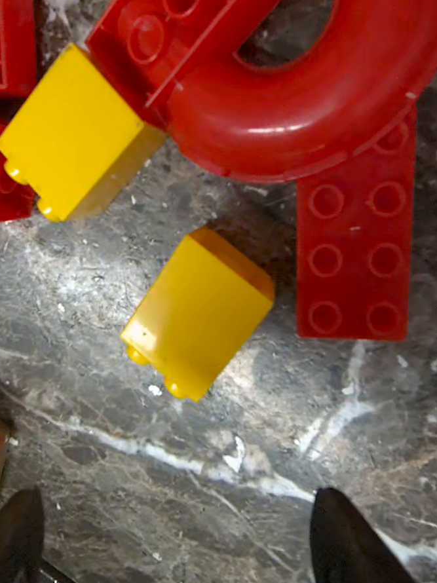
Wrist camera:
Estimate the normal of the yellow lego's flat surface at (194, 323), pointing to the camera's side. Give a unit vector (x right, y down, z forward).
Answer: x=-0.13, y=0.22, z=-0.97
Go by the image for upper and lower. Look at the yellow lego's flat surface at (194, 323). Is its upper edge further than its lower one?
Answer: no
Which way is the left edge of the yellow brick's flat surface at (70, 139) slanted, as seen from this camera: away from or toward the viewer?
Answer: away
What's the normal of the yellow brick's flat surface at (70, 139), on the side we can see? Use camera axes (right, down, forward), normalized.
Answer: x=-0.12, y=0.25, z=-0.96
